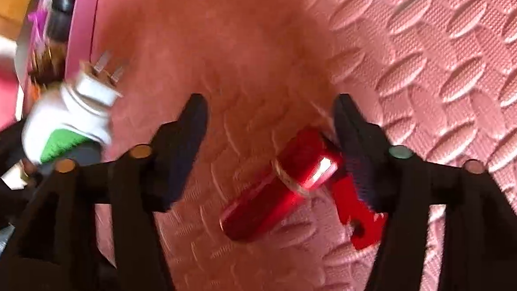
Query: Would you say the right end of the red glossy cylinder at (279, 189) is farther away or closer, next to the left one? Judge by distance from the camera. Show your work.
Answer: Ends: right (328, 138); left (227, 236)
Axis, left to right (right, down, forward): [0.61, -0.71, -0.35]
Result: closer
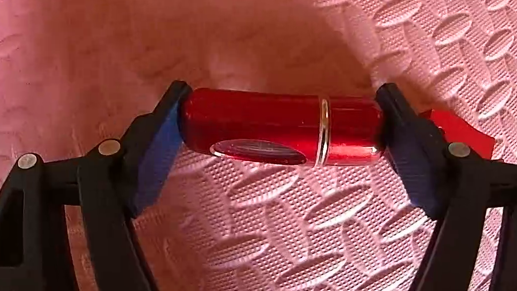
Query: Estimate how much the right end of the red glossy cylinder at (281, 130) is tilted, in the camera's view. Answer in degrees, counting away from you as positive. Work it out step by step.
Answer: Ends: right (383, 136); left (180, 115)
Axis, left to right (right, down, forward): [0.99, 0.12, -0.11]
Result: -3
